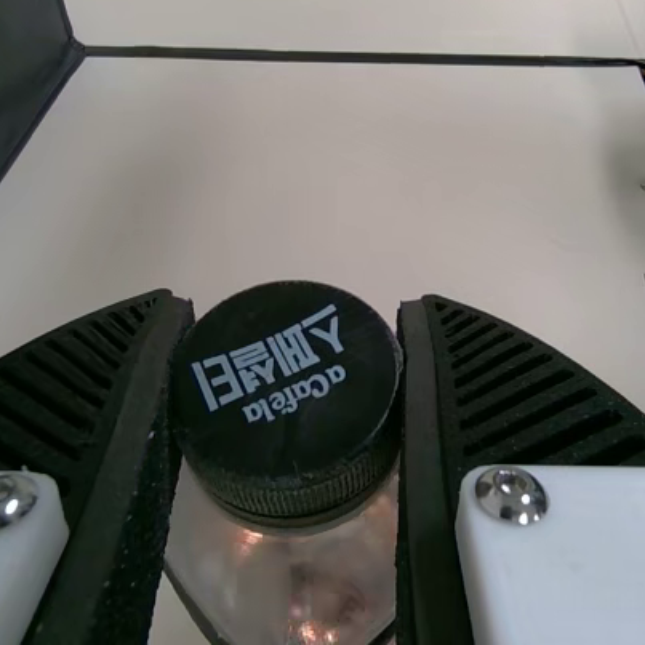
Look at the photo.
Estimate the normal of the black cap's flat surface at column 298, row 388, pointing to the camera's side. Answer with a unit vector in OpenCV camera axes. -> (-0.07, -0.53, -0.85)
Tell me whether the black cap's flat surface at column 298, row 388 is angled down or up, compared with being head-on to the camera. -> up
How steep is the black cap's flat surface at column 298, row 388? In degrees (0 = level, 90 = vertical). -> 4 degrees
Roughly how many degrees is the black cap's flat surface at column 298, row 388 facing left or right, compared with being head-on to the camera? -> left by 6 degrees
